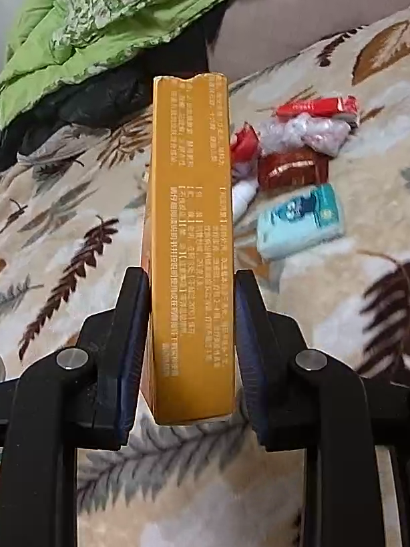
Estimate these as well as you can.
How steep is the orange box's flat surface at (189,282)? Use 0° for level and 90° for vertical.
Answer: 60 degrees.
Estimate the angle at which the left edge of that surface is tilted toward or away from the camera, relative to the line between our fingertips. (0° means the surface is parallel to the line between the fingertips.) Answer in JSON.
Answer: {"direction": "toward", "degrees": 4}
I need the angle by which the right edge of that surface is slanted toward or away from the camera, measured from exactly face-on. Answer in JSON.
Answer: {"direction": "away", "degrees": 4}
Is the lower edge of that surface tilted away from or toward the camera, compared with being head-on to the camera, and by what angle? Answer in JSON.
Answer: {"direction": "away", "degrees": 7}
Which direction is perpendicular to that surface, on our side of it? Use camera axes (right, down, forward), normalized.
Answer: x=0.11, y=0.10, z=-0.99
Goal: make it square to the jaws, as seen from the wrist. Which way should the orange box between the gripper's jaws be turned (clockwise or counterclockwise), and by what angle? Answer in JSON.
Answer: {"turn": "none", "degrees": 0}
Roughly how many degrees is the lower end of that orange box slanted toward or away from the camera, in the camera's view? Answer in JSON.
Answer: {"direction": "away", "degrees": 3}
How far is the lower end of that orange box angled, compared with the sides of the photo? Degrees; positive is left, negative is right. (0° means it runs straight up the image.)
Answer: 0
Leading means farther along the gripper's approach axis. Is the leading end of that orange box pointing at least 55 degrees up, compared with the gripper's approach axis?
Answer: Yes.
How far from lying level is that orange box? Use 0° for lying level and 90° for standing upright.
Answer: 40 degrees.
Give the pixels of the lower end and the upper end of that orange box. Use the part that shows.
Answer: (188,426) and (189,73)
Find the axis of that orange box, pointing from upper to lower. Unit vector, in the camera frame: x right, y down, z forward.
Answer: x=0.00, y=1.00, z=0.10
